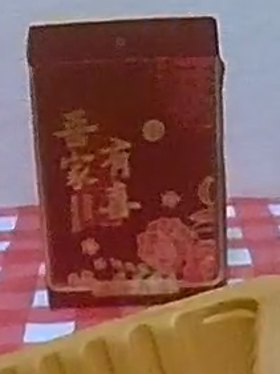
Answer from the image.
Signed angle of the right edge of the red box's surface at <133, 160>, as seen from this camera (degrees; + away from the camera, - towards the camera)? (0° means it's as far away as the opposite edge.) -6
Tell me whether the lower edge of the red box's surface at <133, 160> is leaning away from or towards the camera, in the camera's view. Away.
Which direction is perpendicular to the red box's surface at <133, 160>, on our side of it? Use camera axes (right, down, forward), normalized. (-0.09, 0.26, -0.96)
